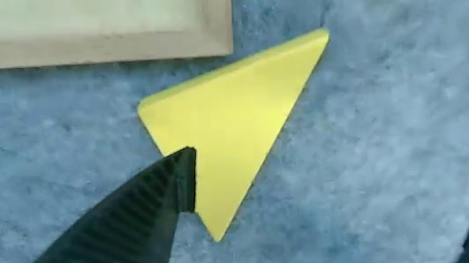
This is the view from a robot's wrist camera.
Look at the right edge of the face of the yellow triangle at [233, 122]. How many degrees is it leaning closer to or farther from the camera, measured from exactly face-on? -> 2° farther from the camera
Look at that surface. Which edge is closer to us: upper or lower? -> the upper edge
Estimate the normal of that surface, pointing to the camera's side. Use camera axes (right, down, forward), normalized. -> x=0.03, y=0.50, z=-0.86
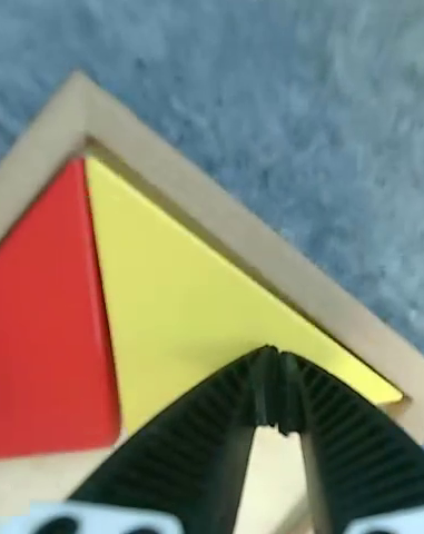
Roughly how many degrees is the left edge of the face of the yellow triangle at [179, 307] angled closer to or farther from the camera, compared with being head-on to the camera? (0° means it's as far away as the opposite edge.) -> 10° farther from the camera
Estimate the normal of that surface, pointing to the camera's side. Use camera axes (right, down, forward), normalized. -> x=-0.11, y=0.10, z=-0.99
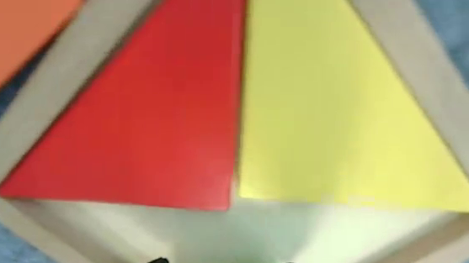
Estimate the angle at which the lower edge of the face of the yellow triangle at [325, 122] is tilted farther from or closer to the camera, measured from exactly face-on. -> 21° farther from the camera
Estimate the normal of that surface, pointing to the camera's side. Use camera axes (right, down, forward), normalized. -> x=0.00, y=0.37, z=-0.93
